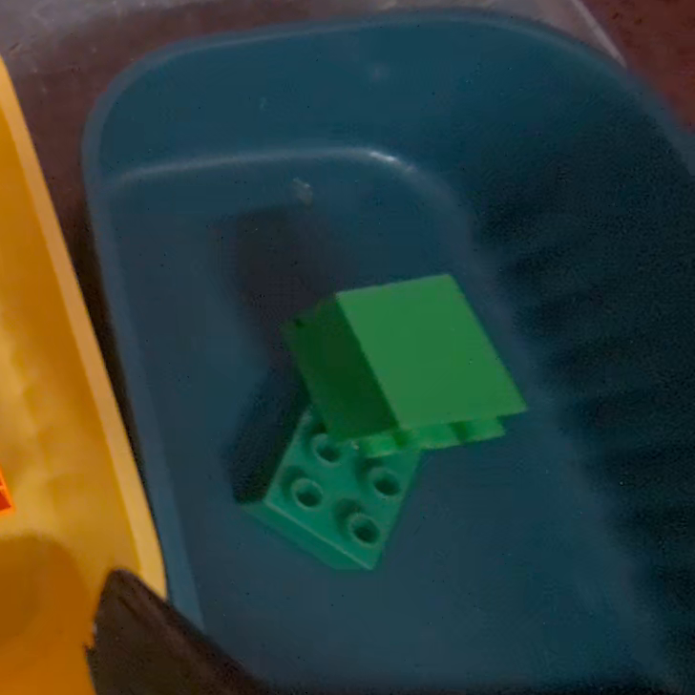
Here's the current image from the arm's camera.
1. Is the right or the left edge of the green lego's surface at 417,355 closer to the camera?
Left
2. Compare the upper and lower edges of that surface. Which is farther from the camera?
Upper
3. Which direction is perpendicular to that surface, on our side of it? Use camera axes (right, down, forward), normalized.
[0.49, -0.29, -0.83]
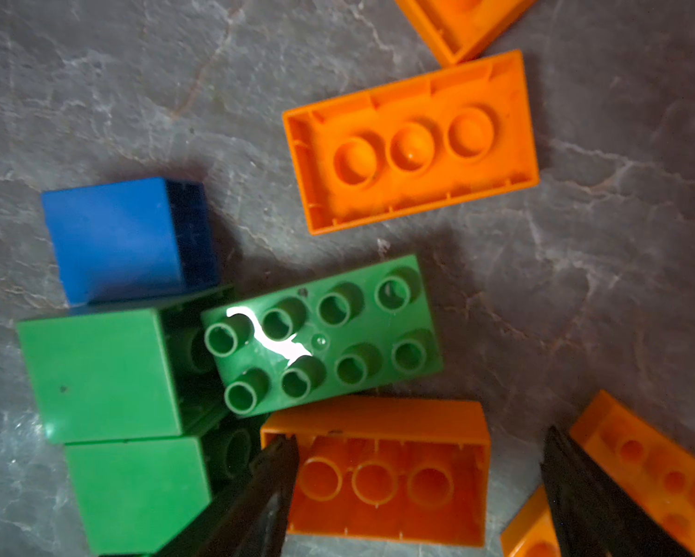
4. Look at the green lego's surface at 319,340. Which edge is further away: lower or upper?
Lower
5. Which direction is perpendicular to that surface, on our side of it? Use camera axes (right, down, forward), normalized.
[-0.28, 0.15, -0.95]
